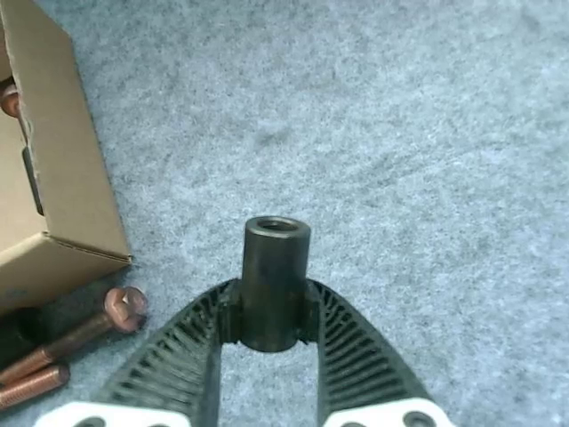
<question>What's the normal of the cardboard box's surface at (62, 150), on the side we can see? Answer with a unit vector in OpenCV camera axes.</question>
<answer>x=0.90, y=-0.41, z=-0.10</answer>
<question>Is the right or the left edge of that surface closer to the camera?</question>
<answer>The left edge</answer>
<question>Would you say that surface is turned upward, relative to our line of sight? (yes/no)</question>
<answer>Yes</answer>
